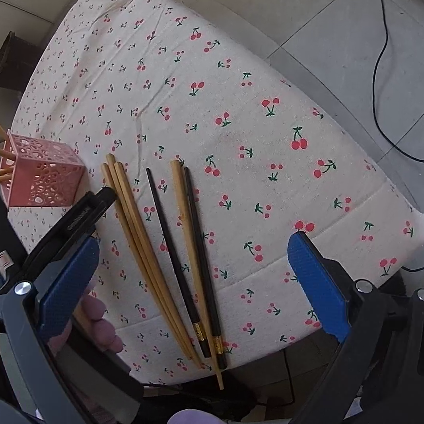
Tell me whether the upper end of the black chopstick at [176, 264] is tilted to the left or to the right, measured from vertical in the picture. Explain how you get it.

Ends: upper [147, 167]; lower [209, 357]
Result: To the left.

